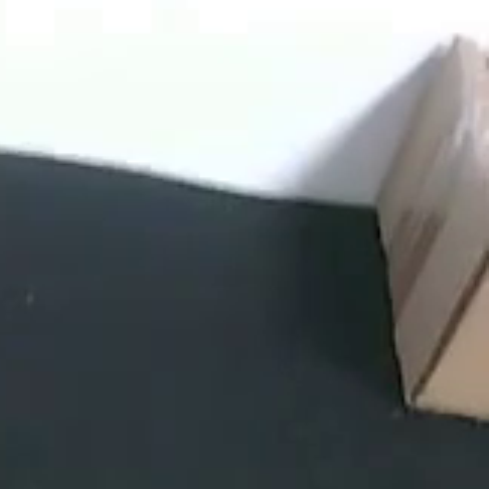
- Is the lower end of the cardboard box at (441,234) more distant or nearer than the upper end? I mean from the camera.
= Nearer
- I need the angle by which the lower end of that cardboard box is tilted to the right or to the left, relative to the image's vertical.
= 0 deg
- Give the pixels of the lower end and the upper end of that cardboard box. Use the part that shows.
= (439,418) and (440,43)
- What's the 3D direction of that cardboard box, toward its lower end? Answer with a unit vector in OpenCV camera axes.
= x=-0.02, y=0.69, z=-0.72
